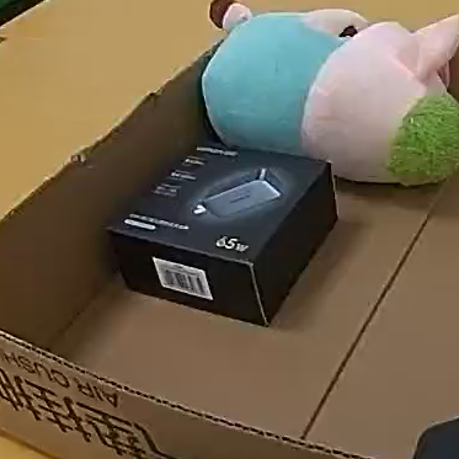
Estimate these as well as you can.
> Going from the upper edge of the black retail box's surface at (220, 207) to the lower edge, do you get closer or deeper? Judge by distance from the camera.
Closer
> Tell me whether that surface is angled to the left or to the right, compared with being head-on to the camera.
Left
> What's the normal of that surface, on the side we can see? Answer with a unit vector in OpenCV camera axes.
(-0.20, -0.78, -0.59)
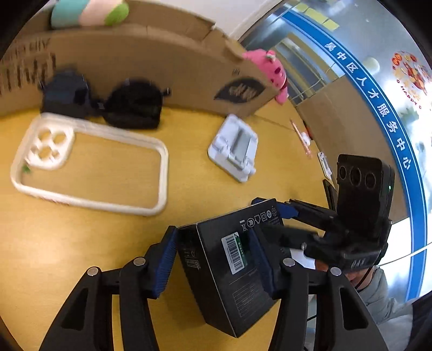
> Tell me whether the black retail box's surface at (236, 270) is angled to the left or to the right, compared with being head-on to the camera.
Right
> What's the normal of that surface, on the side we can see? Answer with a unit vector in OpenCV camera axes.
(0.60, -0.36, -0.71)
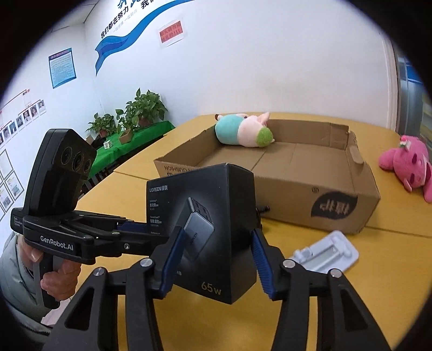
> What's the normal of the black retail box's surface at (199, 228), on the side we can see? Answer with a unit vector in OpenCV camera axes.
(-0.60, -0.15, -0.79)
